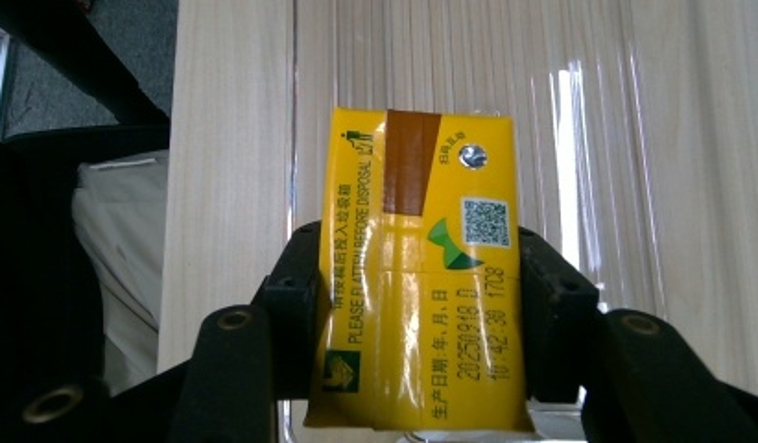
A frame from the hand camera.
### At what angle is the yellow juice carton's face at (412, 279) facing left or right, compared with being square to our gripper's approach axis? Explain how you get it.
Normal (right, down, forward): (-0.01, -0.23, -0.97)
Fingers: (-0.02, -0.29, 0.96)
Result: 3 deg left

